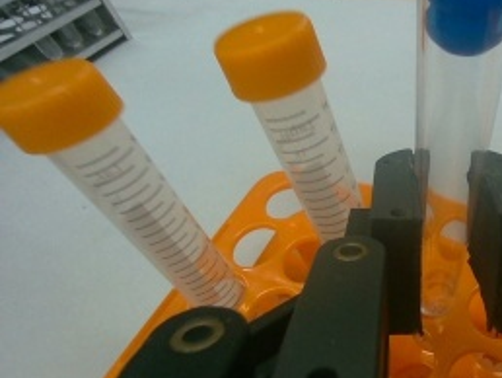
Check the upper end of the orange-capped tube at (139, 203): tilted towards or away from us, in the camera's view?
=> Towards
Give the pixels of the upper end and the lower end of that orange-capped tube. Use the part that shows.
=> (23, 72) and (232, 308)
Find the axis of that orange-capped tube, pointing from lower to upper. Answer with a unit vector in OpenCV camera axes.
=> (-0.37, -0.69, -0.62)
